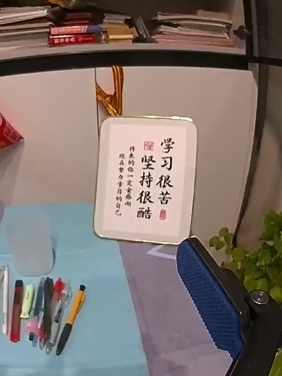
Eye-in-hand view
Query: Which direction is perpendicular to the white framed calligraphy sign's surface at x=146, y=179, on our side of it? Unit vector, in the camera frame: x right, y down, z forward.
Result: [-0.08, 0.03, -1.00]
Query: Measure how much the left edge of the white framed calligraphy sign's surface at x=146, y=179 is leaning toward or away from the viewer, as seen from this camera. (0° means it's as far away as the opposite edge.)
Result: 3 degrees away from the viewer
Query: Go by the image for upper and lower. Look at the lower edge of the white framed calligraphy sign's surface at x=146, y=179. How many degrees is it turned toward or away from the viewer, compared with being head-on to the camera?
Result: 0 degrees
